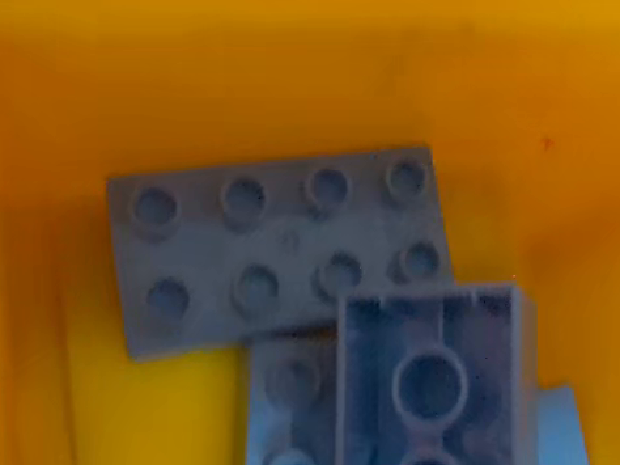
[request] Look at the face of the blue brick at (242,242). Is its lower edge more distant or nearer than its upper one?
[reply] nearer
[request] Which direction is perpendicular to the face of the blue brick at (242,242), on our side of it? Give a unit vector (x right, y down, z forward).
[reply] x=0.13, y=-0.16, z=-0.98
